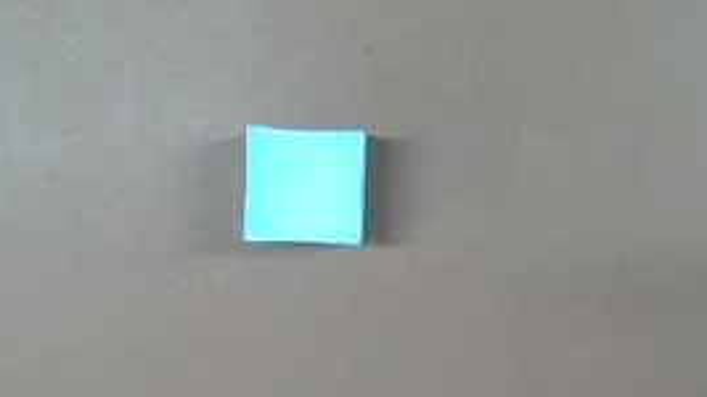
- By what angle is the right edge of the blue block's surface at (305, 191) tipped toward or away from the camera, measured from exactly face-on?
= 3 deg toward
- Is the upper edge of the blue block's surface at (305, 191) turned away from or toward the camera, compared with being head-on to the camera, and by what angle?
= 2 deg away
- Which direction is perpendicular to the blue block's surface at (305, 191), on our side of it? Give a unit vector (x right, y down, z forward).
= x=-0.01, y=-0.02, z=-1.00
